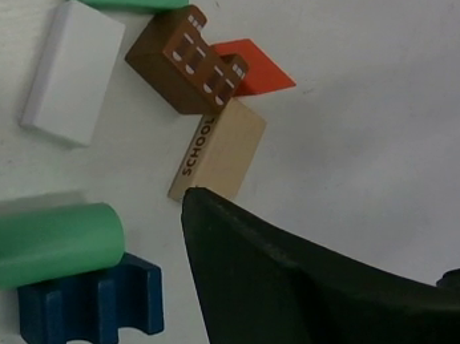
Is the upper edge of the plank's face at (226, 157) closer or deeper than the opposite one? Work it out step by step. Normal (right, down, forward): (0.77, 0.25, -0.60)
Result: closer
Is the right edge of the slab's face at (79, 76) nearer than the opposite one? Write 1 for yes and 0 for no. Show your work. Normal (right, down, forward): (0.59, 0.13, -0.80)
Result: 0
